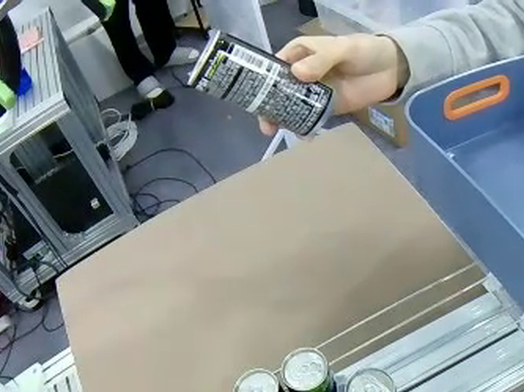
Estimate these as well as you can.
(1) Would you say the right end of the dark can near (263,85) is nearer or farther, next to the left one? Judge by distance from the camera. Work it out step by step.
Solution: Ends: right (326,120); left (199,52)
Axis, left to right (right, down, forward): (0.86, 0.42, 0.30)
Result: Farther.
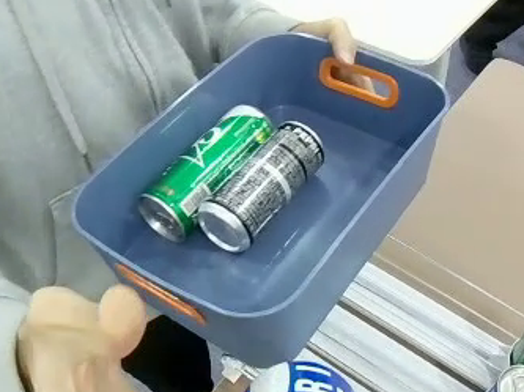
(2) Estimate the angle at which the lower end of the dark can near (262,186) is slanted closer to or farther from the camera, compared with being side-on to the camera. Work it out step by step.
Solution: Ends: lower (212,241); upper (314,133)
Axis, upper to lower (right, down, forward): (-0.59, 0.64, -0.49)
Result: Closer by 31 degrees.
